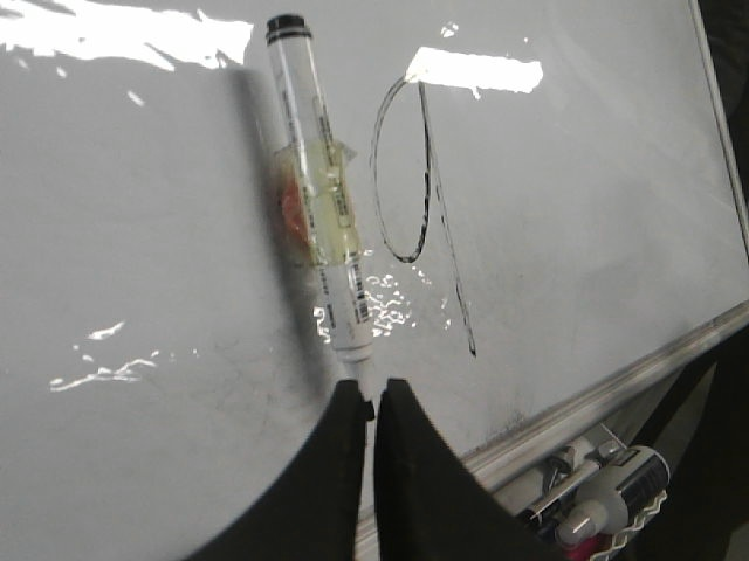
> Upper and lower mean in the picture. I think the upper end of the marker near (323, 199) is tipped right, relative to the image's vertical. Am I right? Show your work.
Ends: upper (282, 15); lower (361, 369)
Result: No.
